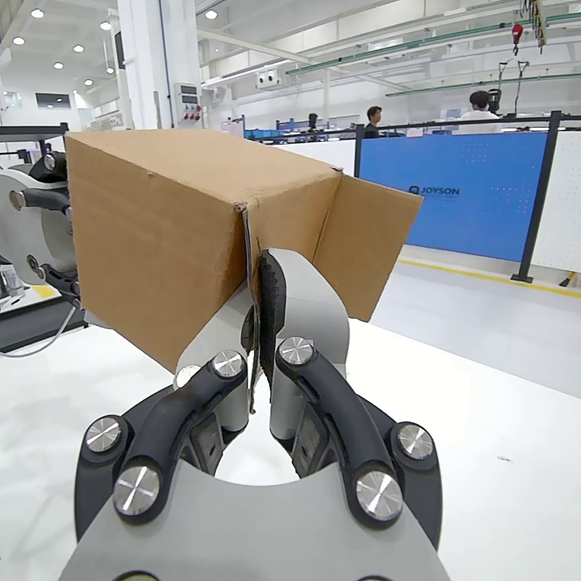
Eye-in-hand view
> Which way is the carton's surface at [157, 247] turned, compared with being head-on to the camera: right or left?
left
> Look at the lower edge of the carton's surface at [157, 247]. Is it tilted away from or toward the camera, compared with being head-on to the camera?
away from the camera
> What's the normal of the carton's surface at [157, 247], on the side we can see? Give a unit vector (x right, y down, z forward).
x=-0.38, y=0.39, z=-0.84
